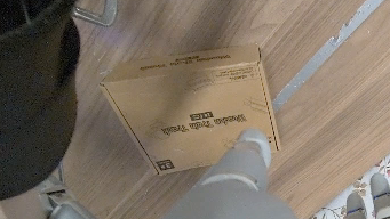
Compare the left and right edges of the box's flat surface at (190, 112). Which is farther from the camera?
left
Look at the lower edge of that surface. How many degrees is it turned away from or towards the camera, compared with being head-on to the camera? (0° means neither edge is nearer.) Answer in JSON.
{"direction": "away", "degrees": 26}
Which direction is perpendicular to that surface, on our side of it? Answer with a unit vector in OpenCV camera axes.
x=-0.17, y=0.42, z=-0.89
